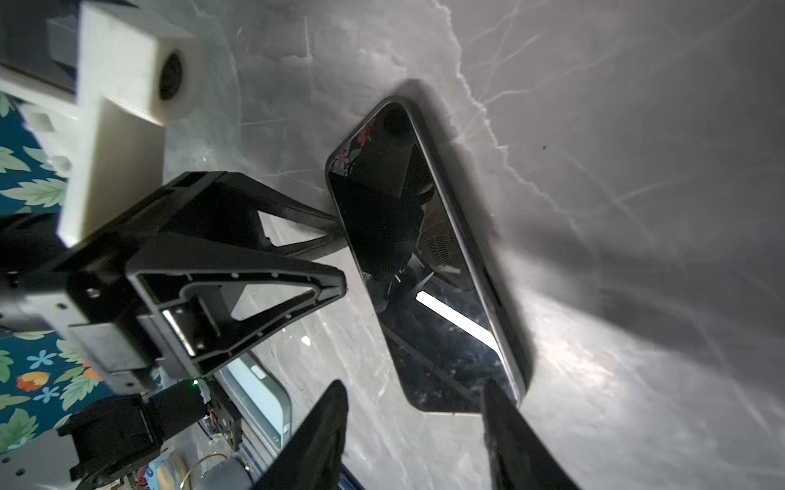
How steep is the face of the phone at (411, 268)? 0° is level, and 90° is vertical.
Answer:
1 degree
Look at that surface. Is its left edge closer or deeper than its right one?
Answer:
deeper
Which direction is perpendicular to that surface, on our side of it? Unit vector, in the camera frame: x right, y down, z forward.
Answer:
(-0.62, 0.21, -0.76)
